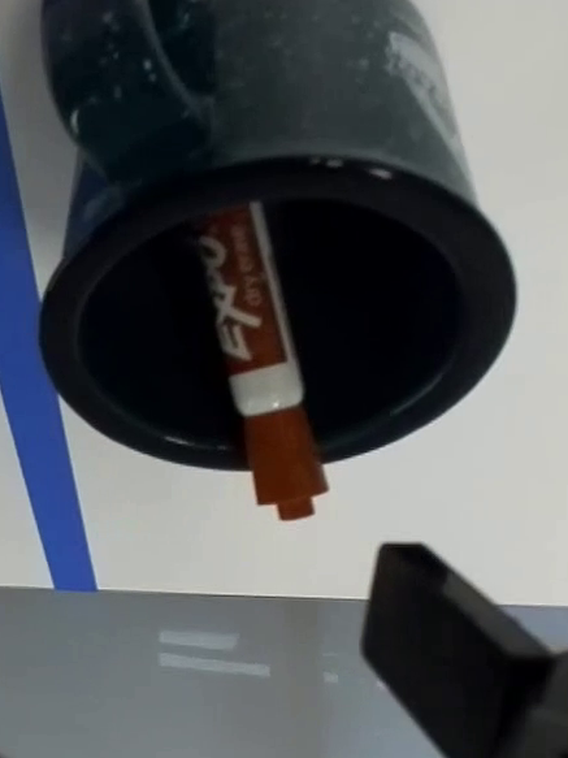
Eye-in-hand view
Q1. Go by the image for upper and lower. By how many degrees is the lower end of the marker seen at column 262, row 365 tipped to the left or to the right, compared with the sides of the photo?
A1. 13 deg right

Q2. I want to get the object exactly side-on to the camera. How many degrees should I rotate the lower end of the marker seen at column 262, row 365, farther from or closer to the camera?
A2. turn it 1 deg closer to the camera

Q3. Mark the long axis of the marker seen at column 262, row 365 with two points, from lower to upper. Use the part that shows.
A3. column 299, row 519 and column 226, row 210

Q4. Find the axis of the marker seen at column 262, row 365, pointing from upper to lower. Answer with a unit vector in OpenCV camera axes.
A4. (0.23, 0.97, 0.03)

